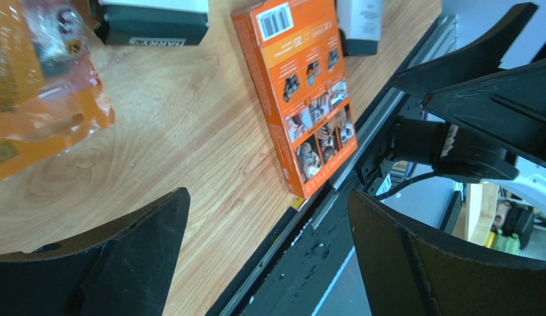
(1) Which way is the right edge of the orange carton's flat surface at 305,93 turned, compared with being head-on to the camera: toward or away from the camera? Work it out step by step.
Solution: Normal (right, down, forward): (0.69, 0.18, -0.70)
Result: Away from the camera.
